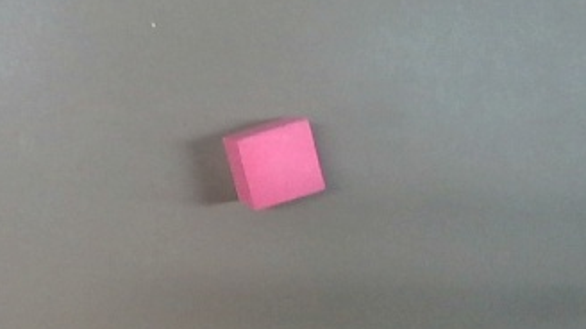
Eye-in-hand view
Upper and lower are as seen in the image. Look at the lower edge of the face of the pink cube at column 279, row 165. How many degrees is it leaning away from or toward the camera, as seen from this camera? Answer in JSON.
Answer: {"direction": "away", "degrees": 4}
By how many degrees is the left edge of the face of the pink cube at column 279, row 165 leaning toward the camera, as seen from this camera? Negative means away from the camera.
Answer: 13
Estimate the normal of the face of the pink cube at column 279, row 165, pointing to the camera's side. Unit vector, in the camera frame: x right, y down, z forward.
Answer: [0.23, 0.07, -0.97]
